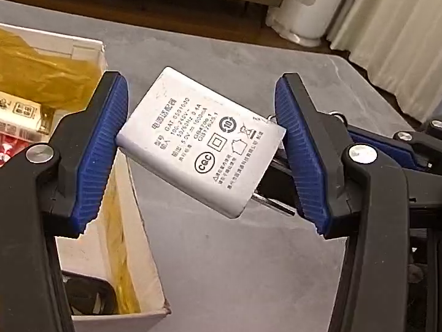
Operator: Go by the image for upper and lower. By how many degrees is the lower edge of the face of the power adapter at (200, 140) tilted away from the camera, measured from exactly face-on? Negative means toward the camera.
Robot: -15
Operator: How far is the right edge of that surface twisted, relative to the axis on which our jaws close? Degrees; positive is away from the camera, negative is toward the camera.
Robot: 3
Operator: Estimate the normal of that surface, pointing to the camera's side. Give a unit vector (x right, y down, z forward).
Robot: x=0.11, y=-0.19, z=-0.98
